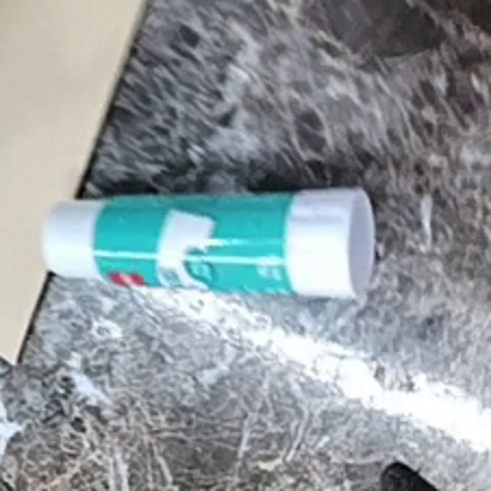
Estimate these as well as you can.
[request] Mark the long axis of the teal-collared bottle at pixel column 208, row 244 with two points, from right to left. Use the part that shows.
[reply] column 372, row 249 and column 44, row 235
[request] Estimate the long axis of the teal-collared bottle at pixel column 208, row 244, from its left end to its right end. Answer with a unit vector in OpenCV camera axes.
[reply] (0.92, 0.04, -0.39)
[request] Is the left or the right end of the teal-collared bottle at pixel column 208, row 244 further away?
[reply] left
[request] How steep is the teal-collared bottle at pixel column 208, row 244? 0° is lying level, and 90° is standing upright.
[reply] 0 deg
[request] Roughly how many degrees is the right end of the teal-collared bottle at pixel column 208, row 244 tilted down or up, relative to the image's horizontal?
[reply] down by 2 deg
